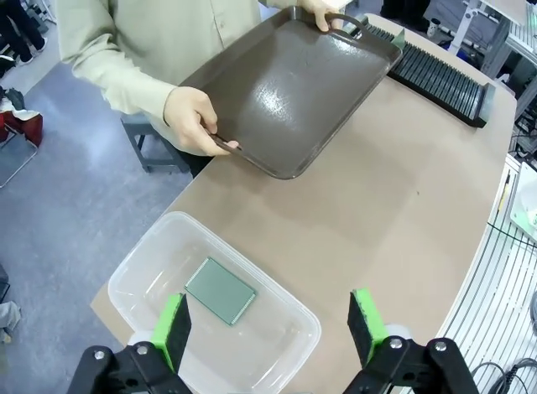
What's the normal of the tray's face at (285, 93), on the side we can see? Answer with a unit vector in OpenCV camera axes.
(-0.11, -0.40, -0.91)

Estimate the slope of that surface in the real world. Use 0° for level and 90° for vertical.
3°

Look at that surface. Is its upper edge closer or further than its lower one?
further

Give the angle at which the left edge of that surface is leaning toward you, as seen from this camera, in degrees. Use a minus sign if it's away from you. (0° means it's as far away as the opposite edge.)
-5

